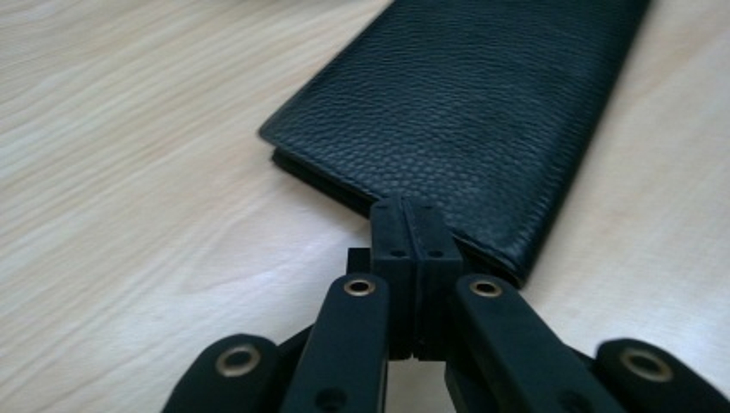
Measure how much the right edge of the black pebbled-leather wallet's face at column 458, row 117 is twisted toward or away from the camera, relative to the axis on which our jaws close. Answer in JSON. {"direction": "toward", "degrees": 1}
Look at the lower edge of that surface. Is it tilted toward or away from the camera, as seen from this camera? Toward
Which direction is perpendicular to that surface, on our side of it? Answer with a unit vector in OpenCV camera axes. [-0.02, -0.50, -0.86]
